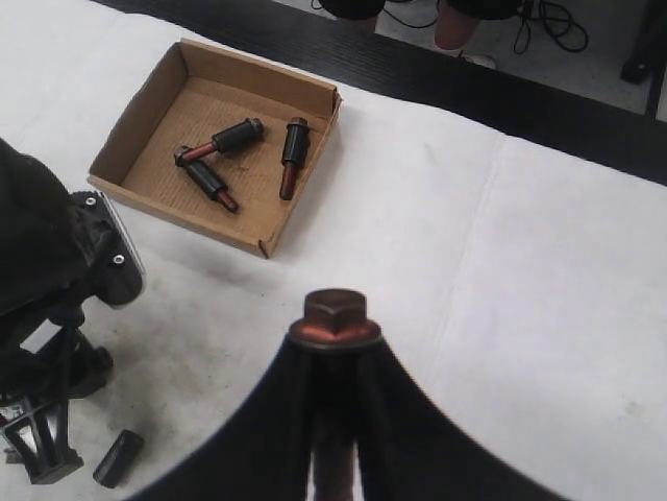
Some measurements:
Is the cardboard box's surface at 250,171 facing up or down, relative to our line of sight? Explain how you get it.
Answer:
Normal (right, down, forward): (-0.02, -0.33, -0.94)
Result: Up
